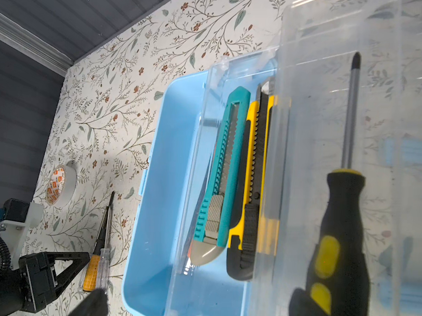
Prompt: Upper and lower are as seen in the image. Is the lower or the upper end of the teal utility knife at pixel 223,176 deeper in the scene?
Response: upper

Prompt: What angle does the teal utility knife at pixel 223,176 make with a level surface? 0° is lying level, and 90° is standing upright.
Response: 4 deg

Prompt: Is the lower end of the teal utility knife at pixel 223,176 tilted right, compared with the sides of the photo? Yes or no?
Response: no

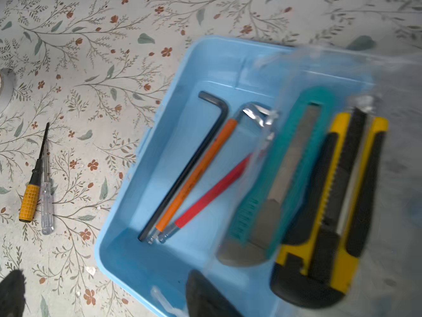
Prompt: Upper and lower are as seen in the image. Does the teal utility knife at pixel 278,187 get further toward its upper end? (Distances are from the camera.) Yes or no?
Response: yes

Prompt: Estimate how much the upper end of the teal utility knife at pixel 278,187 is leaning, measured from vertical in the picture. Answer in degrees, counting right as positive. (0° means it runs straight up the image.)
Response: 26

